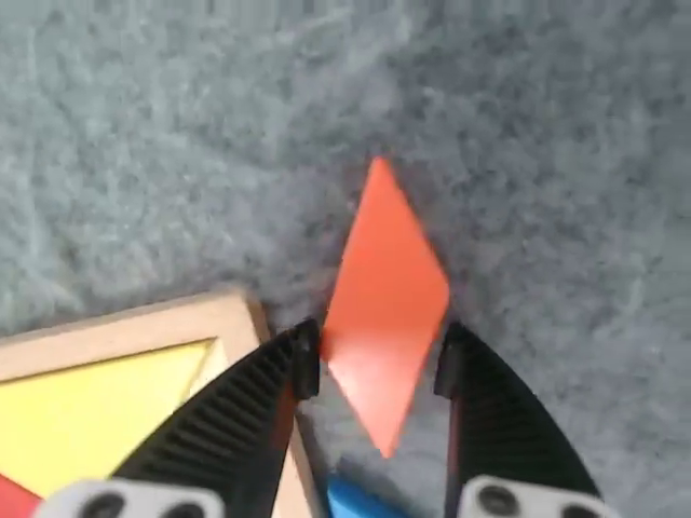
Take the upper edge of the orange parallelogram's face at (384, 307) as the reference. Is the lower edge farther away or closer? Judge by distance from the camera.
farther away
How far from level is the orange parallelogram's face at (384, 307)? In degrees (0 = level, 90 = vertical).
5 degrees
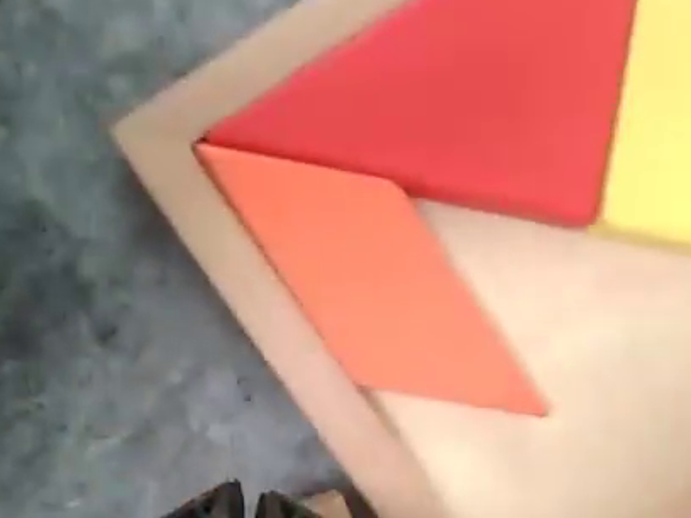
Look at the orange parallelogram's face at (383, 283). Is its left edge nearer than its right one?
yep
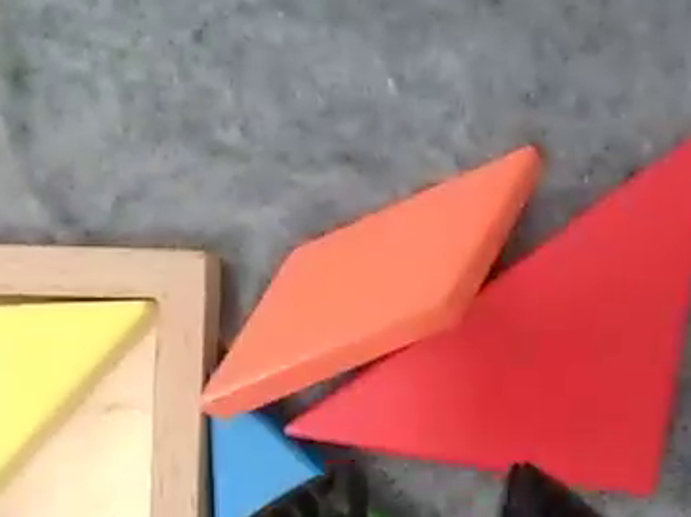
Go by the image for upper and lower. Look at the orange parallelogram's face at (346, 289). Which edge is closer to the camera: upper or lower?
lower
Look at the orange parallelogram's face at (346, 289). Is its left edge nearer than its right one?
nope
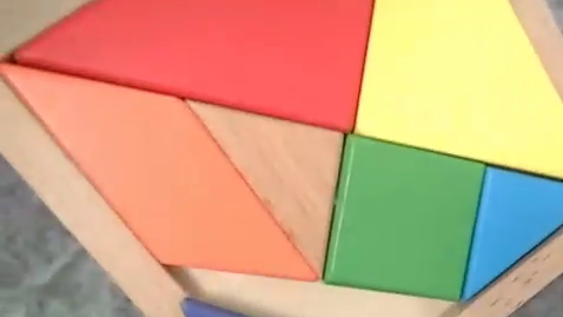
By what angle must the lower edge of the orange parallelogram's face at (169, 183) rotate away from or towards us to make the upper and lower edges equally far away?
turn it 3 degrees away from us
